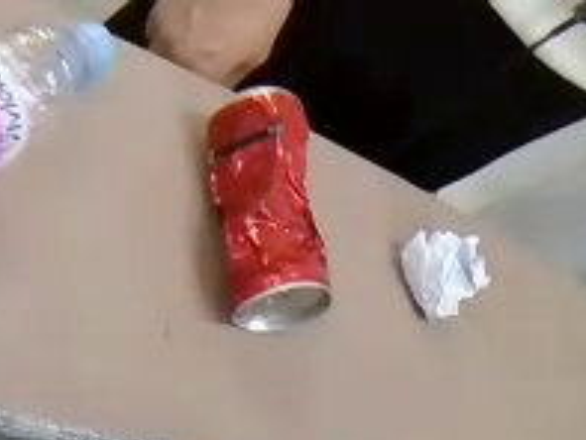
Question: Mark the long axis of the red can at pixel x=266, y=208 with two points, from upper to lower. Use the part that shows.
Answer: x=248, y=89 and x=288, y=327

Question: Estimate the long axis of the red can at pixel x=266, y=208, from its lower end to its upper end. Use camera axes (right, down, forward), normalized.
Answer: (-0.18, -0.90, 0.40)

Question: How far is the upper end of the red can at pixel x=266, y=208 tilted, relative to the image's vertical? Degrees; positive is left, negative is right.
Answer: 9

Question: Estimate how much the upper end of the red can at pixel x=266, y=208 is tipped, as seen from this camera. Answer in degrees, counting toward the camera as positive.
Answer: -25

